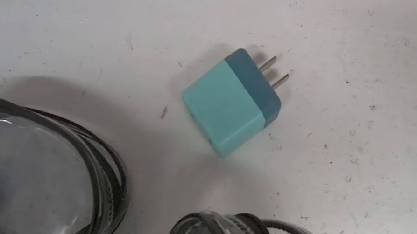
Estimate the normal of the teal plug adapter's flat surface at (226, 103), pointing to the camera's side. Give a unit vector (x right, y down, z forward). (-0.10, -0.29, -0.95)
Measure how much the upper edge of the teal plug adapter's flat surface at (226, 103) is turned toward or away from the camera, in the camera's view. away from the camera by 19 degrees
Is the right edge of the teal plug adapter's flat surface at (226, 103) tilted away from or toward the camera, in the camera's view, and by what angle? toward the camera by 3 degrees
